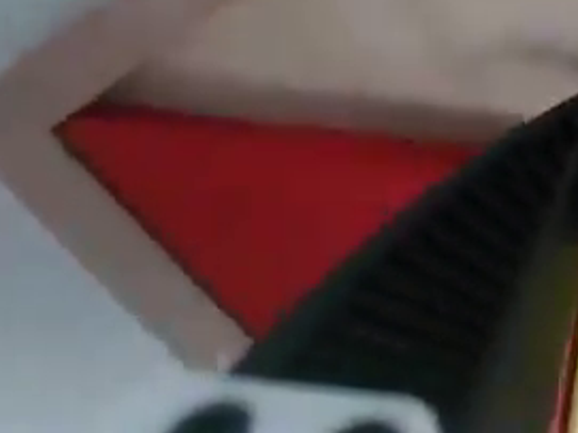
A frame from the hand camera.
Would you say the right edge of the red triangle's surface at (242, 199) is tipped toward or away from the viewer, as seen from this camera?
Toward
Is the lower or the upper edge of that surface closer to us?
Upper
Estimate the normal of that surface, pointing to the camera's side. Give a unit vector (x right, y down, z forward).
[-0.33, 0.40, -0.86]
